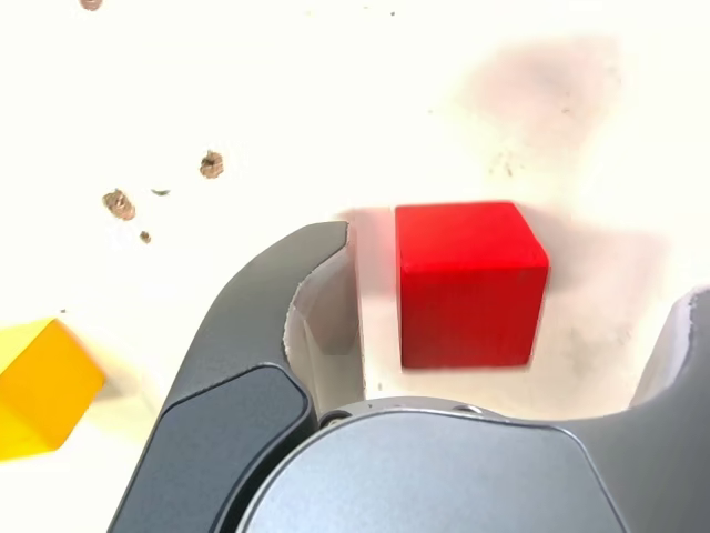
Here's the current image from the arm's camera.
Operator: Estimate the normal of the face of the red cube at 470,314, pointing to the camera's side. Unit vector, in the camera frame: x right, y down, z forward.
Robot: (-0.02, 0.52, -0.86)
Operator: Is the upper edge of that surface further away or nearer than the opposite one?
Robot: Nearer
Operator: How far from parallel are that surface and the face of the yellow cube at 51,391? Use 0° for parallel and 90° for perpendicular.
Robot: 85°
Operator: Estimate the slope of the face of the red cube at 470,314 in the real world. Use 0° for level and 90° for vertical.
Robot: 2°
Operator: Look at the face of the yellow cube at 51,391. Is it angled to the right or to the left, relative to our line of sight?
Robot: To the right
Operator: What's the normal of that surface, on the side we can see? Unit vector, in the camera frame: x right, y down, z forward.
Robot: (0.96, -0.16, -0.21)
